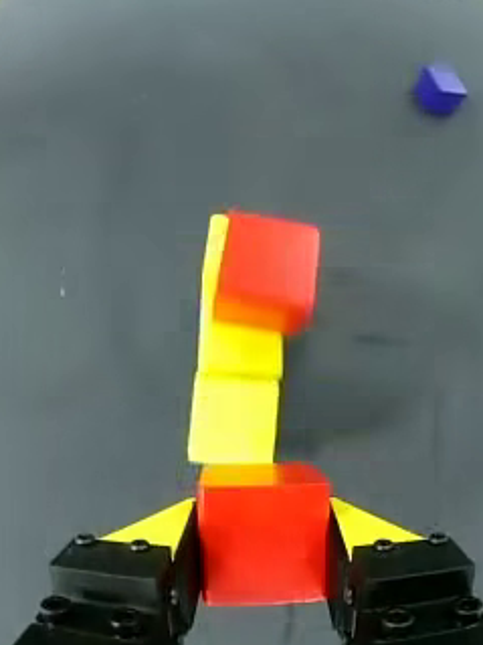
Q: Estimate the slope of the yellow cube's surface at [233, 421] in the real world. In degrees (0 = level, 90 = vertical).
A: 2°
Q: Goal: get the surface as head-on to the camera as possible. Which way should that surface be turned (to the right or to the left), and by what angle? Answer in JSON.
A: {"turn": "left", "degrees": 4}
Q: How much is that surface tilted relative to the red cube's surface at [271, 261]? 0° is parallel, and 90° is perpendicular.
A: 3°
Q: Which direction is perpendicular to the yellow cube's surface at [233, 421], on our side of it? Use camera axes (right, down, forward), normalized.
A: x=0.10, y=-0.23, z=-0.97
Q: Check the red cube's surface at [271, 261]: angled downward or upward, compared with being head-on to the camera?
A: up
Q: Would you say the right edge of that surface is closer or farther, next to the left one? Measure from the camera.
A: farther
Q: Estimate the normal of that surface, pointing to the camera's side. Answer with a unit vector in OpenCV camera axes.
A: x=0.07, y=-0.27, z=-0.96
